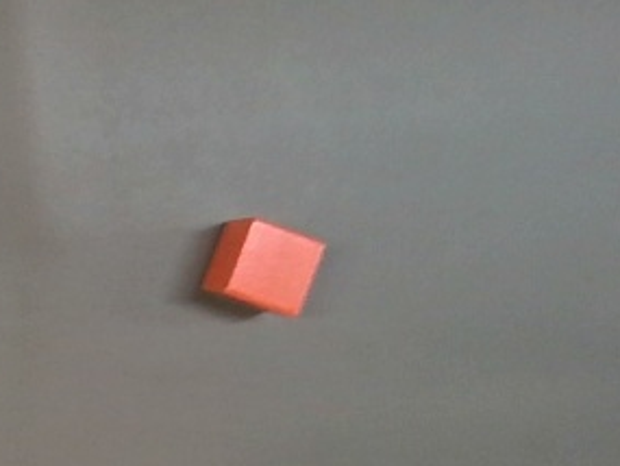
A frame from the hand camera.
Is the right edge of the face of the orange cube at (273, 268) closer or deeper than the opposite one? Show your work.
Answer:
Normal (right, down, forward): [0.44, -0.05, -0.90]
Result: deeper
